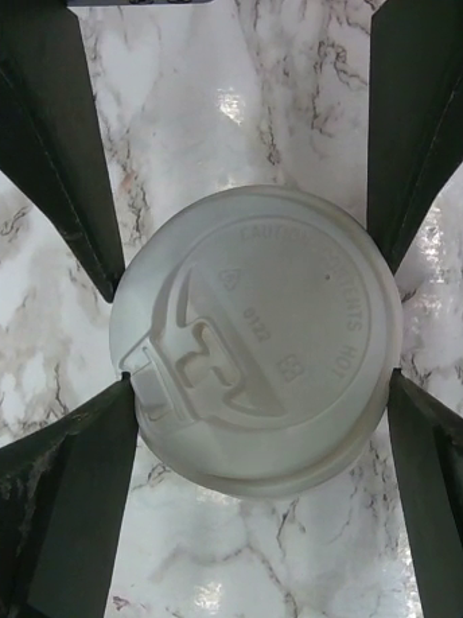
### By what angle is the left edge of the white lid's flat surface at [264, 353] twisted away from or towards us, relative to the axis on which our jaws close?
2° away

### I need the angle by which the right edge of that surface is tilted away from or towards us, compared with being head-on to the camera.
5° towards

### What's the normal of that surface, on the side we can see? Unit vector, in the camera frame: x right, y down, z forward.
[-0.14, -0.10, -0.98]

